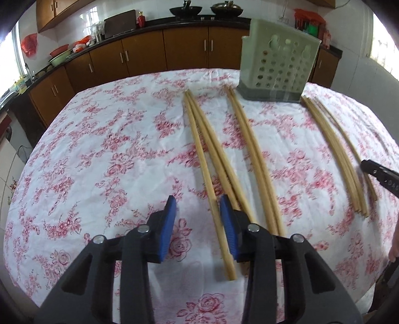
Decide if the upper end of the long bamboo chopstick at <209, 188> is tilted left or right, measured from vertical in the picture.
Left
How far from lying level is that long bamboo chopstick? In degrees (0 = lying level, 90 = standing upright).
1°
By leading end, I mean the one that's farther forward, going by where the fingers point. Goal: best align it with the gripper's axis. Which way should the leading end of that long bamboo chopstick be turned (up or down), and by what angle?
Turn it down by 38°
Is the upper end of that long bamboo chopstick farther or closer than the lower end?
Farther
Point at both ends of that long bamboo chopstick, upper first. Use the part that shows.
<185, 96> and <232, 280>
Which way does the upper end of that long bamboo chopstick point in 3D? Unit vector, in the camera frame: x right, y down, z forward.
x=-0.19, y=-0.79, z=0.59
